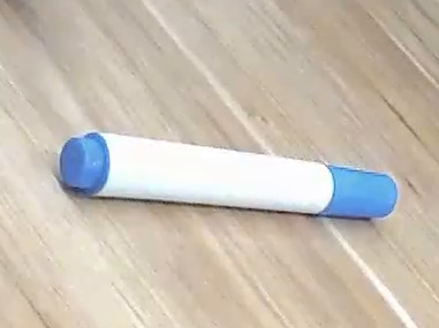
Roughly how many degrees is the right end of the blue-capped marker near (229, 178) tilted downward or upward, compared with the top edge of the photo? 6° downward.
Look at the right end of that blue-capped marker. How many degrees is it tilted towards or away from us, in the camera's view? 42° away from us.
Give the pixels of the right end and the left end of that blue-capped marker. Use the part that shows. (397, 198) and (59, 160)
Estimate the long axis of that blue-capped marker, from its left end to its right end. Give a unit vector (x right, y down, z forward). [0.76, 0.09, 0.64]
